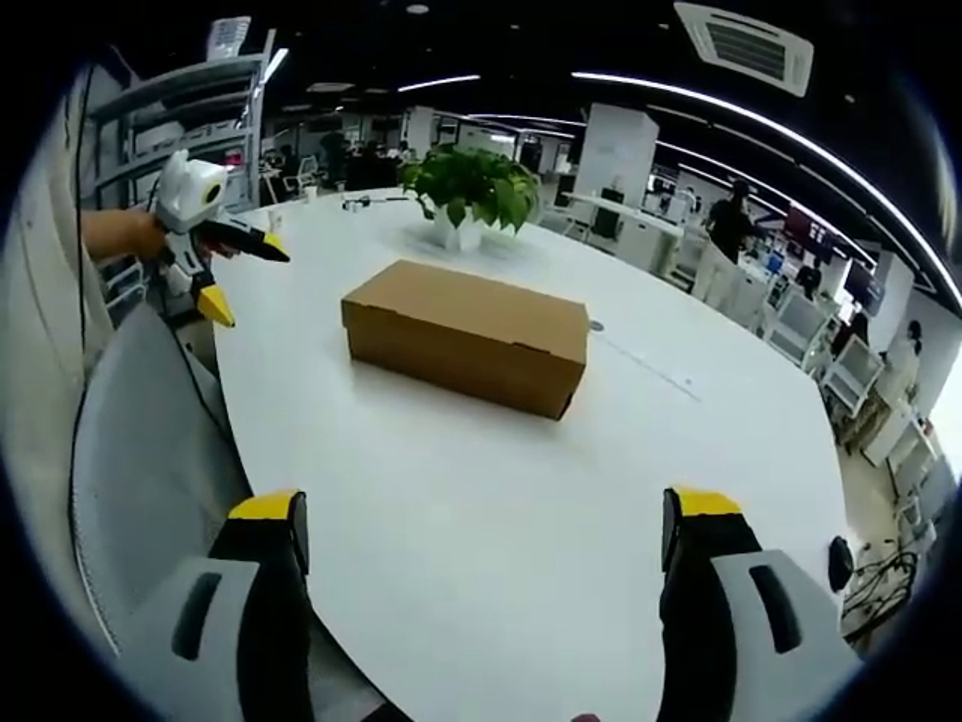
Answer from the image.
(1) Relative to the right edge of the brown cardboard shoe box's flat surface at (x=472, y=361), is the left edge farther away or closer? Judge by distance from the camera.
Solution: Farther away
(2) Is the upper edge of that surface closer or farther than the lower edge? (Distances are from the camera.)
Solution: Closer
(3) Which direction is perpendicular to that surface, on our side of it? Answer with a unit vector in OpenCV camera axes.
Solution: (-0.28, 0.58, -0.76)
